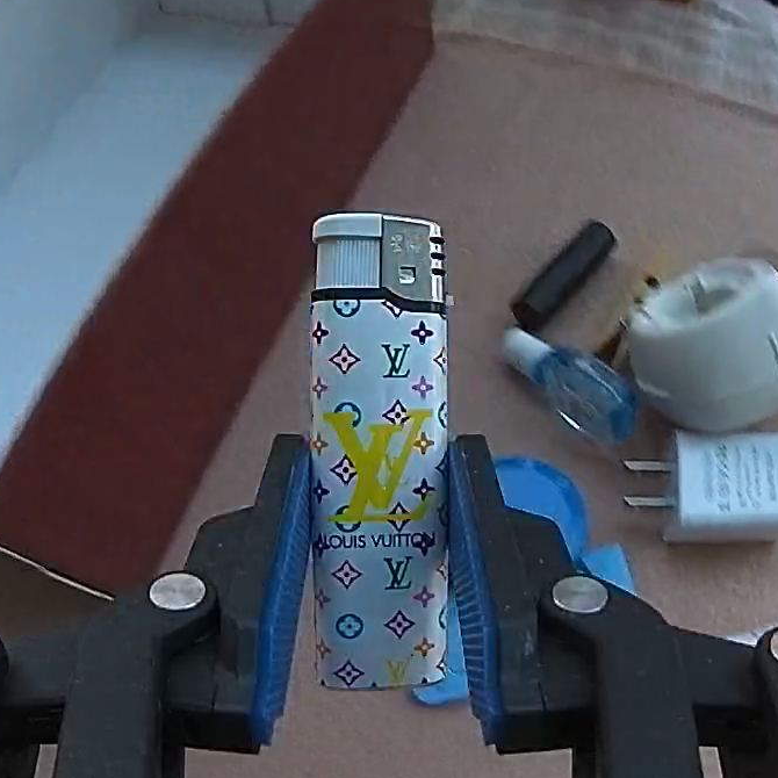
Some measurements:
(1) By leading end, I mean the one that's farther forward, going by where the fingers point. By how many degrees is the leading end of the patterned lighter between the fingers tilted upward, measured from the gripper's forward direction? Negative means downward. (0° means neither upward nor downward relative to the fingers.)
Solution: 65
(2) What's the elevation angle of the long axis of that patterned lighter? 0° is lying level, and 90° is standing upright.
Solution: 24 degrees
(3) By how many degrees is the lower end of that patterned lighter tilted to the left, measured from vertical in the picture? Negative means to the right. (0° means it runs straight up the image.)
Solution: -1
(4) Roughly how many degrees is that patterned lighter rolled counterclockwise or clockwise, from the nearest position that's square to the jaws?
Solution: CCW by 1 degree
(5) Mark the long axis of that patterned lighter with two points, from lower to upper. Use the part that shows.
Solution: 384,687 and 378,212
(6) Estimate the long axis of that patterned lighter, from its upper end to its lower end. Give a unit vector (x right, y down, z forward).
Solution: [0.01, 1.00, -0.01]
